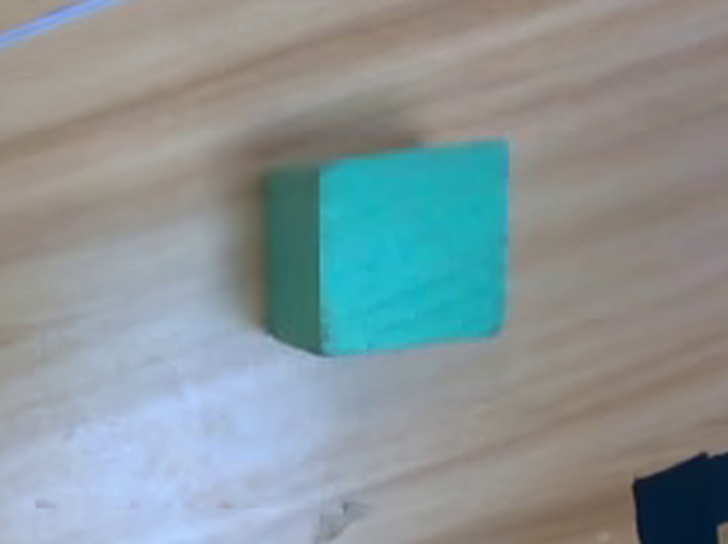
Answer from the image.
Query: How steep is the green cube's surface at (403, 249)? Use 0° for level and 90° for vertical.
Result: 2°.
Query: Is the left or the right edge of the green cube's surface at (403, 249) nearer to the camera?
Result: Left.
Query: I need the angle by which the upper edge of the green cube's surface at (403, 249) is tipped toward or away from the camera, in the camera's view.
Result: Toward by 2°.
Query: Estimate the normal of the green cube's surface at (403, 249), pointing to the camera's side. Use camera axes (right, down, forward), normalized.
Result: [0.34, 0.04, -0.94]
